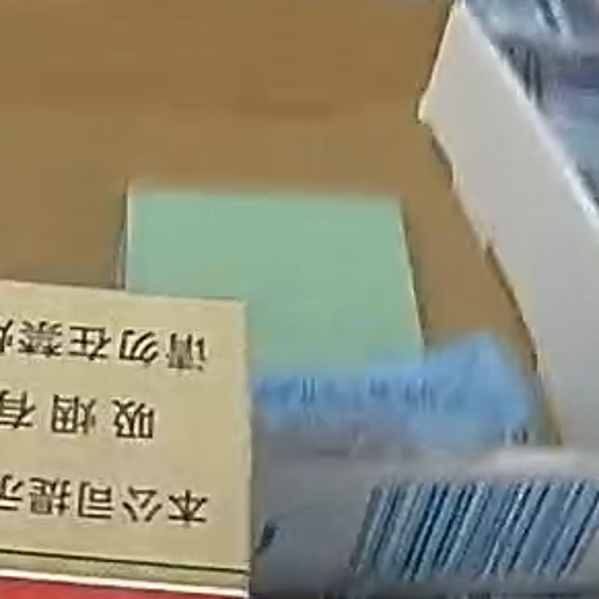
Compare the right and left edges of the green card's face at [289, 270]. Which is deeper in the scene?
the right edge
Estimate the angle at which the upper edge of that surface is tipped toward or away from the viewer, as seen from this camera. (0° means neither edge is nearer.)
48 degrees away from the viewer
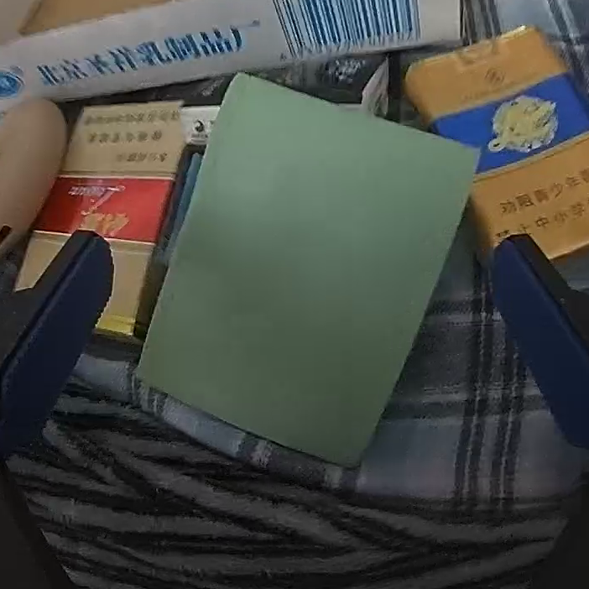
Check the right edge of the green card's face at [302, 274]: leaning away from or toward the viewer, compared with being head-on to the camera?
toward the viewer
